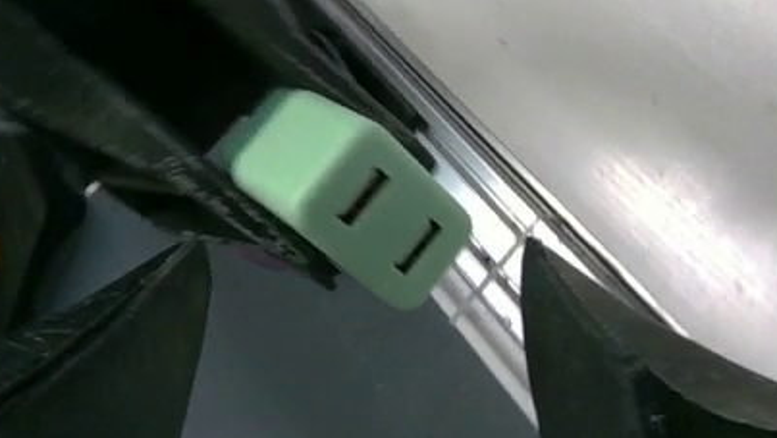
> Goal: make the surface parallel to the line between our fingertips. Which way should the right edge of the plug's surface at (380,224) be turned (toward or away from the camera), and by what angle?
Turn it 28° toward the camera
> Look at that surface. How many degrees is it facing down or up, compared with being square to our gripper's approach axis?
30° up
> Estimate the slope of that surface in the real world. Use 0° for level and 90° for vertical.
73°
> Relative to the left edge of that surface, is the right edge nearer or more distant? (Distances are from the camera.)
More distant
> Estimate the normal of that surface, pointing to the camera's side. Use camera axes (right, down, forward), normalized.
[0.45, 0.36, -0.81]
